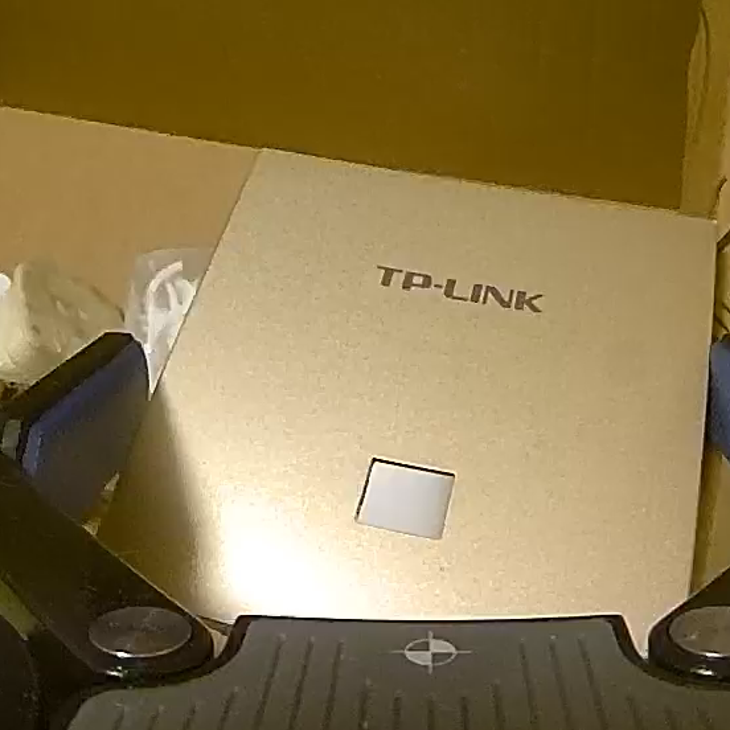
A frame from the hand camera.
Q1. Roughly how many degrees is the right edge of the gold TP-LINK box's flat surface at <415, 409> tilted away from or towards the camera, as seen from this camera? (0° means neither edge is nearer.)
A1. 1 degree towards

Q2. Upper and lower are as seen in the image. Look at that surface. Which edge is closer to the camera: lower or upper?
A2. lower

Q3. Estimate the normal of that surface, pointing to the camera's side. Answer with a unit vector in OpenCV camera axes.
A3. (-0.06, -0.45, -0.89)

